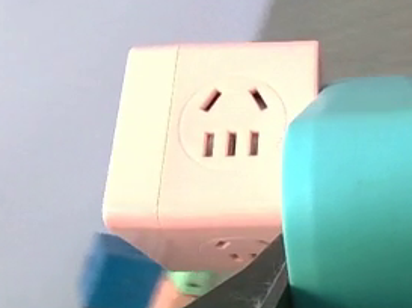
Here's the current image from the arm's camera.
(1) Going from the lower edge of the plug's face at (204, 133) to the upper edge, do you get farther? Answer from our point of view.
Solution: yep
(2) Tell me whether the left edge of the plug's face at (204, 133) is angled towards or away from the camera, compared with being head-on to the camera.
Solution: away
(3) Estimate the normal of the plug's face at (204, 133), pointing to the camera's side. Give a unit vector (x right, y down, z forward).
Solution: [-0.27, -0.46, -0.85]
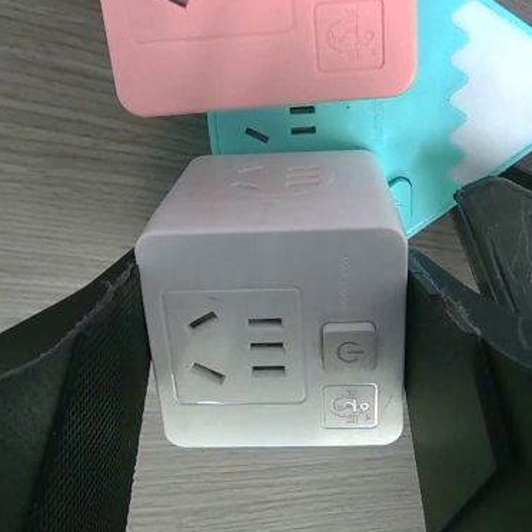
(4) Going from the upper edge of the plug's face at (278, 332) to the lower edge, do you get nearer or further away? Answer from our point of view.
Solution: further away
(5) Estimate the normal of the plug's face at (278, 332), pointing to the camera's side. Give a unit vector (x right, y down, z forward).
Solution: [-0.06, 0.41, -0.91]
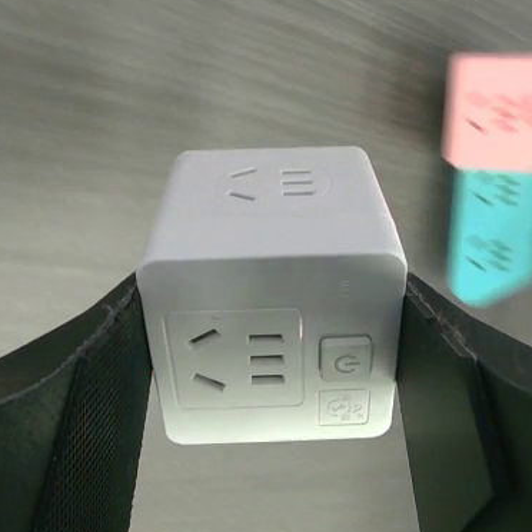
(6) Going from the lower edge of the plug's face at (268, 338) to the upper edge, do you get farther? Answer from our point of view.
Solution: nope
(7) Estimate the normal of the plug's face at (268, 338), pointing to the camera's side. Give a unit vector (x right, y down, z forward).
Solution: [0.00, 0.50, -0.87]
